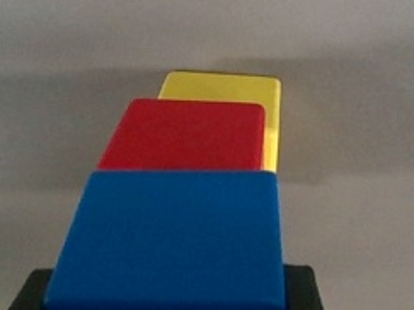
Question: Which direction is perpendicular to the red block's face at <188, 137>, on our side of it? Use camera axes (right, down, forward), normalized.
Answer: [-0.04, -0.86, -0.50]

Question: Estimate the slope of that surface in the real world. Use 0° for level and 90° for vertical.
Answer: 90°

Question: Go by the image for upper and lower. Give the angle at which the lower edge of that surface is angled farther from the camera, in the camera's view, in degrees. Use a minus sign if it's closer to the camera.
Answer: -61

